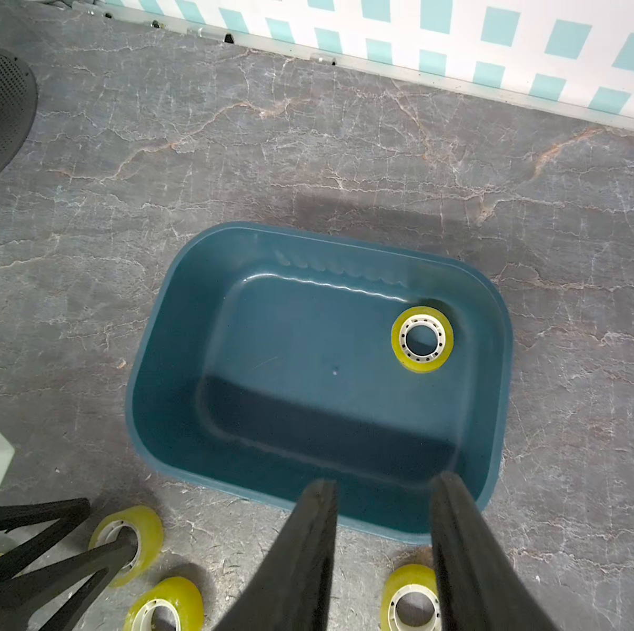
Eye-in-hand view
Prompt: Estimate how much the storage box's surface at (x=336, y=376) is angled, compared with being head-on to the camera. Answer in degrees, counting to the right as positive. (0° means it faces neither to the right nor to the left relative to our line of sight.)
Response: -12

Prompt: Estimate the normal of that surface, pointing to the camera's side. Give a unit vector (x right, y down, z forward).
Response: [-0.26, -0.23, -0.94]

